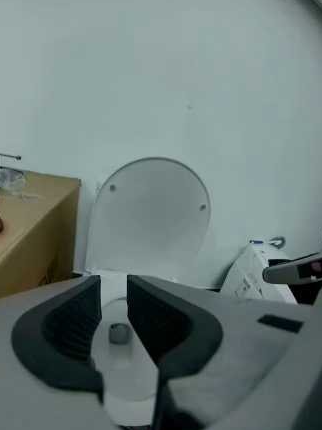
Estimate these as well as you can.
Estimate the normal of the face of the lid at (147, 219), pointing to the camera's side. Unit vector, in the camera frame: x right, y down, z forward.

(0.26, 0.34, -0.90)

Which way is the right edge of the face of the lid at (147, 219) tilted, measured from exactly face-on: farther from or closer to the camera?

farther

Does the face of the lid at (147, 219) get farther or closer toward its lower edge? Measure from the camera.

farther

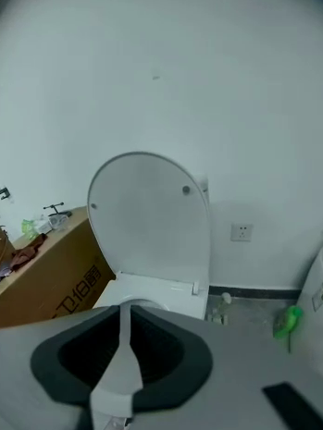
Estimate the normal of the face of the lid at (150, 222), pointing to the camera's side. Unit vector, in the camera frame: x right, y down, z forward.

(-0.29, 0.37, -0.88)

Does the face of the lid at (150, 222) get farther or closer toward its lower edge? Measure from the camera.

farther

